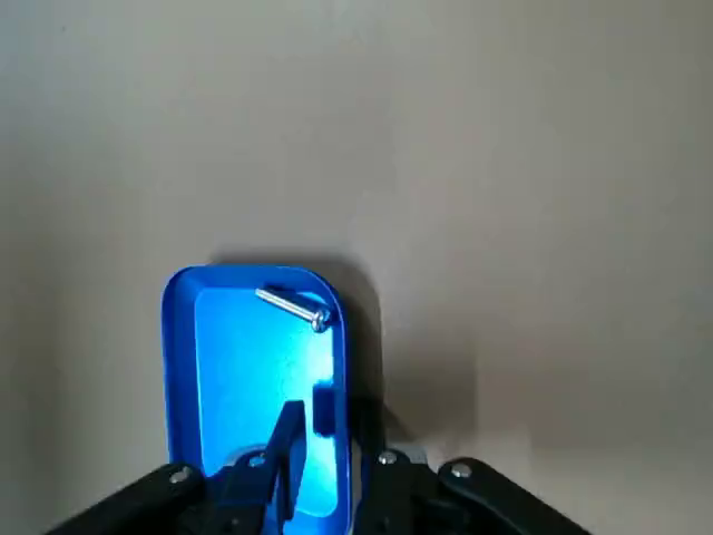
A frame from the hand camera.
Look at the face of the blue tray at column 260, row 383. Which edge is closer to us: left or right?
the right edge
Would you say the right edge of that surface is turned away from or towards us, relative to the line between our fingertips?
towards us
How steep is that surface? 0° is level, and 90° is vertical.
3 degrees
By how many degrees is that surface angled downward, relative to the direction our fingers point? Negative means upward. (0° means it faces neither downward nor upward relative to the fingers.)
-3
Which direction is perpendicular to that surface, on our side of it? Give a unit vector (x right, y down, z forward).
[-0.40, 0.05, -0.91]
